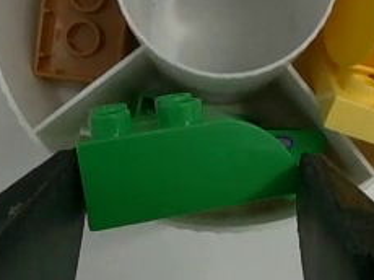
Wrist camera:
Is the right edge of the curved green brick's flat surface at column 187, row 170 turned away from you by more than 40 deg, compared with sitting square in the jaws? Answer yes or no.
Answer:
No
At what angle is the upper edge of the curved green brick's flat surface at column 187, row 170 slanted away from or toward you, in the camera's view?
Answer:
Toward me by 7 deg
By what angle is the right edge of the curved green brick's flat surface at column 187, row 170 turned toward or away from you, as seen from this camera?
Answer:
Away from me by 14 deg
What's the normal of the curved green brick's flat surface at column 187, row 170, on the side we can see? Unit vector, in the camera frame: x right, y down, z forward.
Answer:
[0.24, 0.07, -0.97]
